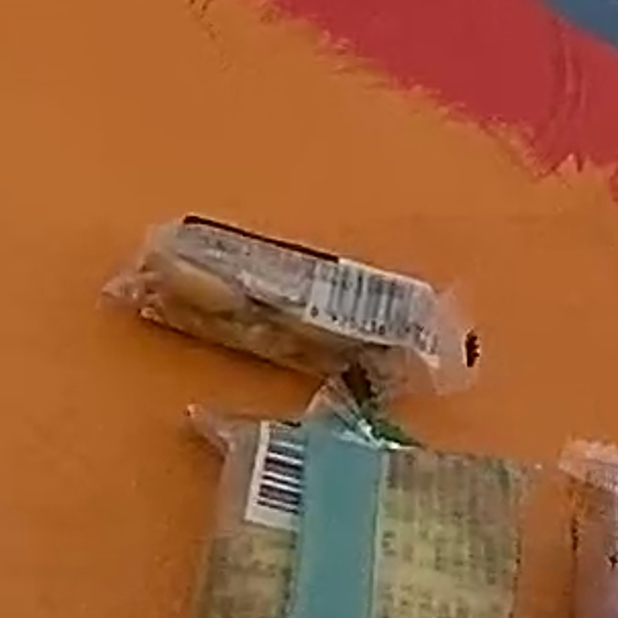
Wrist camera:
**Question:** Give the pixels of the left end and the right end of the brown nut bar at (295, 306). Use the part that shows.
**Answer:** (116, 257) and (475, 353)

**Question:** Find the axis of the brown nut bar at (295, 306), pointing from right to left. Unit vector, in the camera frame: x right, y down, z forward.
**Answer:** (-0.96, -0.26, -0.03)

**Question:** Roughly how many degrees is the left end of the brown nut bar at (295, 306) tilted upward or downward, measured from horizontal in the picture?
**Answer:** upward by 15°

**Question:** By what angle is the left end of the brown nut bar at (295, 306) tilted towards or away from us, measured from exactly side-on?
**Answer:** towards us by 1°

